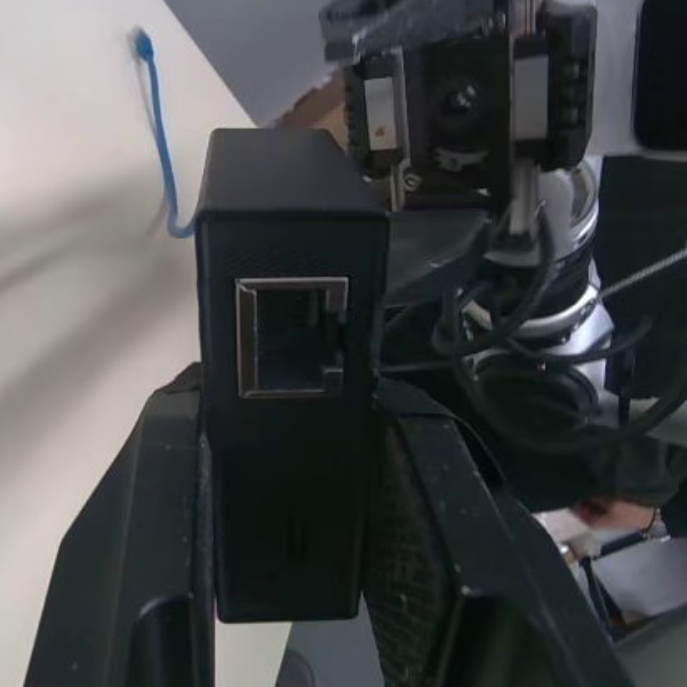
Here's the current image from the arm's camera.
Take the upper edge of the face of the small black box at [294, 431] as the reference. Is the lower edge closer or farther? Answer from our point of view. farther
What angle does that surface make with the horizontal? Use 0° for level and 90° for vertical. 82°
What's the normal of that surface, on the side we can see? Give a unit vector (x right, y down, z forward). [0.04, 0.36, -0.93]
